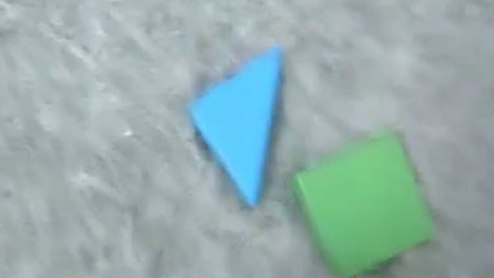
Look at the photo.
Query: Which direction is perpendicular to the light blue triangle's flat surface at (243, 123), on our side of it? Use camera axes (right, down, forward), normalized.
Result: [0.10, -0.15, -0.98]
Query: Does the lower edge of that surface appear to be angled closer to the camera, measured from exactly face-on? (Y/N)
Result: Y
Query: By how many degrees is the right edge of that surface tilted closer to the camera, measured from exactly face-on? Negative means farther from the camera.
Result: -6
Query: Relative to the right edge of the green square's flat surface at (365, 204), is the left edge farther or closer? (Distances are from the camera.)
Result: closer
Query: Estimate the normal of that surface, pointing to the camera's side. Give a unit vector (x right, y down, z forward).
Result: [0.11, -0.13, -0.99]
